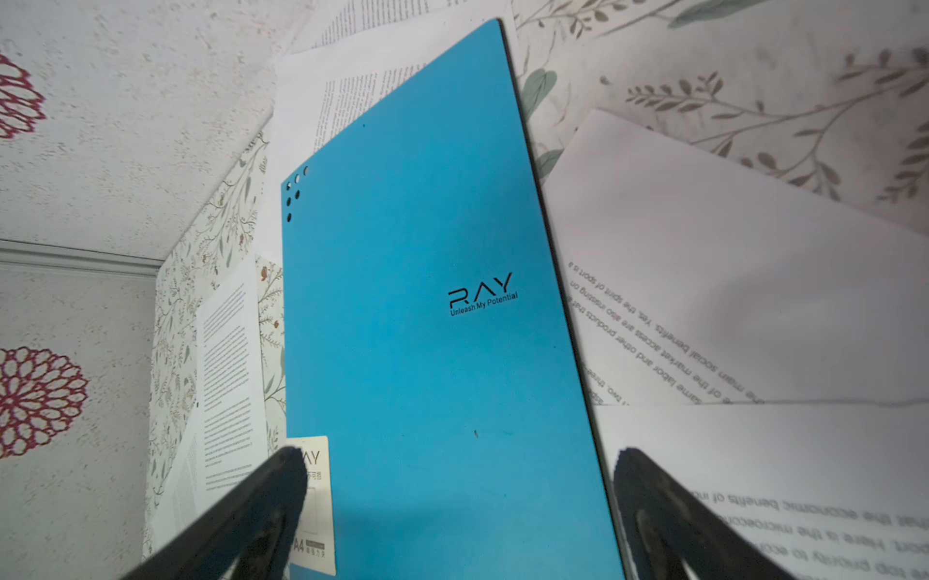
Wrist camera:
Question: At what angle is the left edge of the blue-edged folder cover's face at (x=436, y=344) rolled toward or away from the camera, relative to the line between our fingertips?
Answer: 33 degrees away from the camera

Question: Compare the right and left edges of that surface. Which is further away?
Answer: The left edge

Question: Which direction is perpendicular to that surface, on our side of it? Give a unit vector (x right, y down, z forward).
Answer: (-0.52, -0.11, -0.85)

